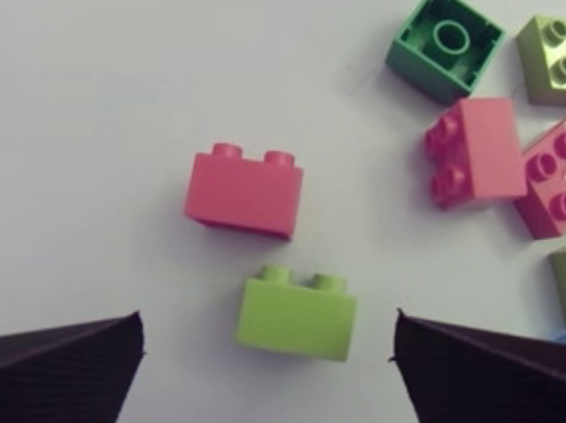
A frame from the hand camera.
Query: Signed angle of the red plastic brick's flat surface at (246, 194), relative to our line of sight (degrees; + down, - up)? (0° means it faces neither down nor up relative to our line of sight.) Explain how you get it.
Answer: Normal (right, down, forward): [-0.02, -0.13, -0.99]
Result: -10
